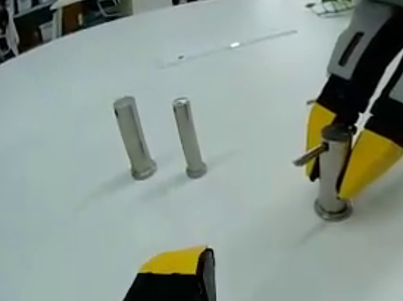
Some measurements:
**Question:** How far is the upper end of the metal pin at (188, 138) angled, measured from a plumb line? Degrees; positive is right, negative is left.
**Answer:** 0

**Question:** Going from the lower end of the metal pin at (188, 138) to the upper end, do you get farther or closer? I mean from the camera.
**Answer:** closer

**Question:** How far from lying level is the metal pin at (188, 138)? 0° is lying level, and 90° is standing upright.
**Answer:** 88 deg

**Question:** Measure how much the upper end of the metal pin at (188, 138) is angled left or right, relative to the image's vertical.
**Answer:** left by 13 deg

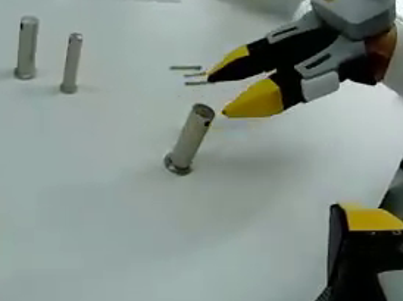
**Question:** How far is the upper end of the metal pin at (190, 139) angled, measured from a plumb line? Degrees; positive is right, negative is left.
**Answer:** 0

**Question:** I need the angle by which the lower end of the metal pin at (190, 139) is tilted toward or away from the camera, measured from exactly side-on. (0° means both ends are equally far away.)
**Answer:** away from the camera by 38 deg

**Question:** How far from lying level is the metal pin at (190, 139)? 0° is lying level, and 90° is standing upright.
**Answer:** 89 deg

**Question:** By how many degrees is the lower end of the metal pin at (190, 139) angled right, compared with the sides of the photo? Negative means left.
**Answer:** -27

